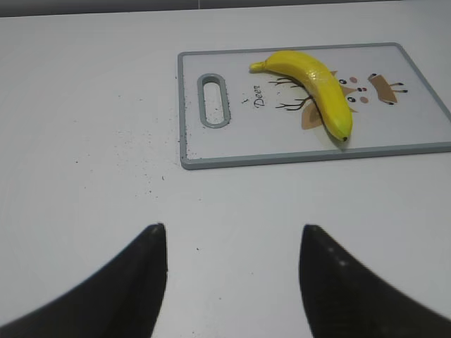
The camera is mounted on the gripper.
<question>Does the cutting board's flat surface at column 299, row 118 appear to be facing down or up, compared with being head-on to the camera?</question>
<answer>Up.</answer>
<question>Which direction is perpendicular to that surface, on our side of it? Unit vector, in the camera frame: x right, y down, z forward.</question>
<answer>(-0.02, -0.60, -0.80)</answer>
